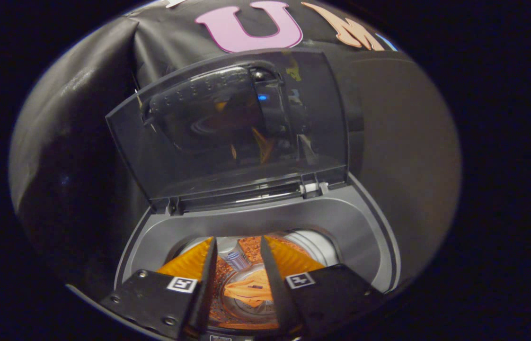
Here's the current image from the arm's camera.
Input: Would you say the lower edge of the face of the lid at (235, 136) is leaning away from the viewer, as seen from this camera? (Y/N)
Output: Y
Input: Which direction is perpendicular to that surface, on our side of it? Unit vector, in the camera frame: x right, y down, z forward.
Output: [0.12, 0.48, -0.87]
